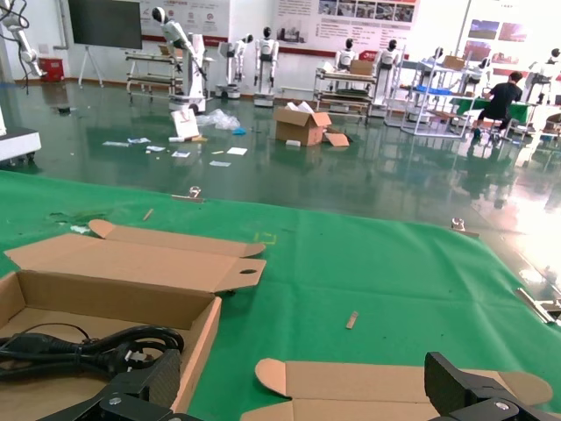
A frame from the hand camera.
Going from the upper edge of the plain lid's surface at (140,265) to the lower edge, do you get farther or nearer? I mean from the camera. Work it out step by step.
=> Normal (right, down, forward): x=0.12, y=-0.99, z=-0.10
Result: nearer
